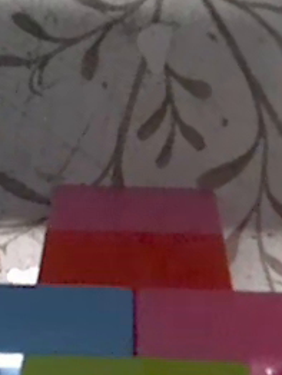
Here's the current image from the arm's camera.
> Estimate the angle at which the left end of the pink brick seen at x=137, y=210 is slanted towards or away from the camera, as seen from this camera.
away by 1 degree
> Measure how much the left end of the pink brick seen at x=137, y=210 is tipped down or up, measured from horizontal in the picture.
up by 2 degrees
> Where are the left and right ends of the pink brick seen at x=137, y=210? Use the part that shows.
x=51, y=208 and x=223, y=213
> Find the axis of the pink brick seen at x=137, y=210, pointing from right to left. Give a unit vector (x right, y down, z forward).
(-1.00, -0.02, 0.01)
